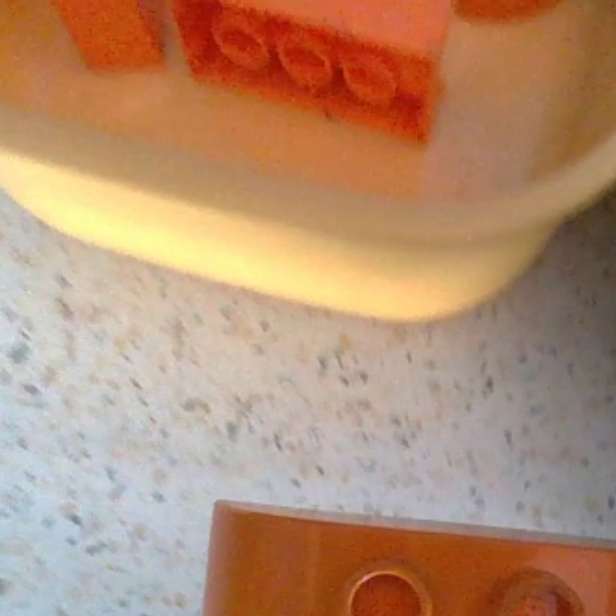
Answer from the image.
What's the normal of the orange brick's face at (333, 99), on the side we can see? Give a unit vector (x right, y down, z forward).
(-0.32, 0.85, -0.42)
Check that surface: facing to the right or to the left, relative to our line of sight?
To the left
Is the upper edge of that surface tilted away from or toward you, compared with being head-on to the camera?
Toward me
